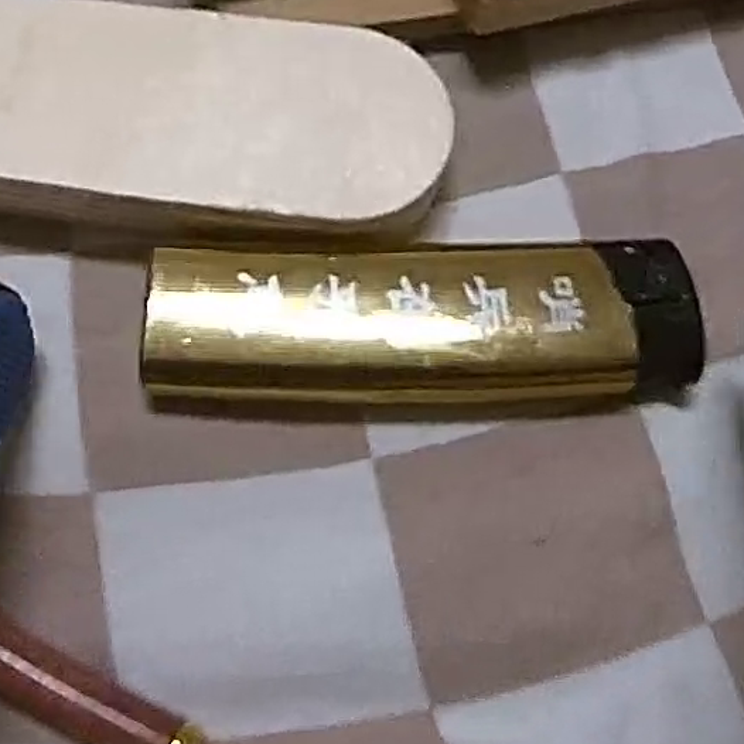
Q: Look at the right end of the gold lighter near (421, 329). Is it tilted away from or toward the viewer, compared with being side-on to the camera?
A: away
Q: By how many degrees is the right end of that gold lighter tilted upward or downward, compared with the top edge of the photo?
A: up by 3 degrees
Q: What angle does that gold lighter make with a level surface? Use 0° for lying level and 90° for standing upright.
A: 1 degree
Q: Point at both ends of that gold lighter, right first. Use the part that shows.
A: (701, 304) and (140, 333)
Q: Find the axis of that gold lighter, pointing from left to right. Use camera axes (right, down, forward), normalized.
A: [1.00, -0.04, 0.08]
